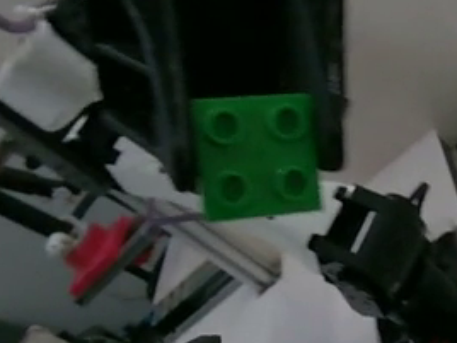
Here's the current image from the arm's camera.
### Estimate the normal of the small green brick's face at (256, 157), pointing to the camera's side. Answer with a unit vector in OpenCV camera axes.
x=-0.01, y=0.05, z=-1.00

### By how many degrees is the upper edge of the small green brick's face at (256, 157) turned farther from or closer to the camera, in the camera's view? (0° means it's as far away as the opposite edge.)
2 deg closer

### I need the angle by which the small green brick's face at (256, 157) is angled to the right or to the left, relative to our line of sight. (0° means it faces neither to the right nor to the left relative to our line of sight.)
2 deg right

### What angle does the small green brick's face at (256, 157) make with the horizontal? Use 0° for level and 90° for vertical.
76 deg

